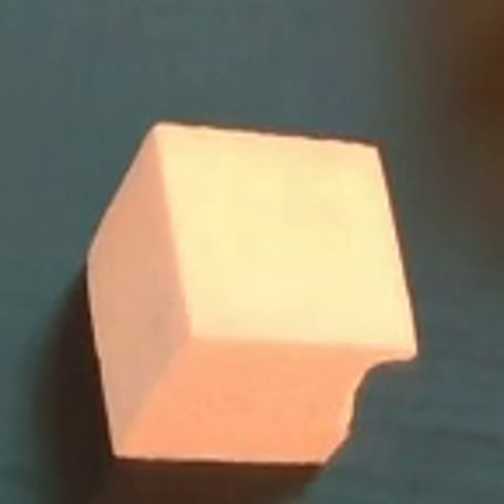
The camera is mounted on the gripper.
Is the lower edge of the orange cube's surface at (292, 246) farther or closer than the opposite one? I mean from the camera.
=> Closer.
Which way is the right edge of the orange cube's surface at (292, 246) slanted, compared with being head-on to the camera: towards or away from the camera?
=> Away.
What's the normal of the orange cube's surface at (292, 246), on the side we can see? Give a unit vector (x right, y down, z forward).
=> [0.35, -0.56, -0.75]
